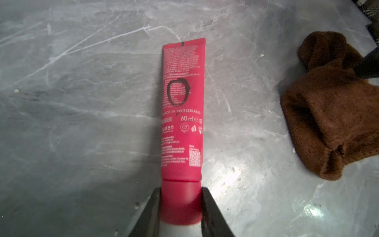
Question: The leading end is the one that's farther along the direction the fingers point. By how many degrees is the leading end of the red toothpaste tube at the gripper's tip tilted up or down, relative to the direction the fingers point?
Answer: Up by 45 degrees

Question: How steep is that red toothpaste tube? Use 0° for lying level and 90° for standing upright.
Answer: 4 degrees

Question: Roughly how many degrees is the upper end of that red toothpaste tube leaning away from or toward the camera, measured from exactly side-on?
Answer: Away by 22 degrees

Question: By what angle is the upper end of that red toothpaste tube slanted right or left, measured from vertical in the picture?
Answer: 0 degrees

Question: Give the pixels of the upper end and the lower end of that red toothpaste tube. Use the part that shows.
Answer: column 181, row 37 and column 180, row 224

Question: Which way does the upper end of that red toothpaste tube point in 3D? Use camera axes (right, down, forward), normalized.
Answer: x=-0.02, y=-0.95, z=0.32

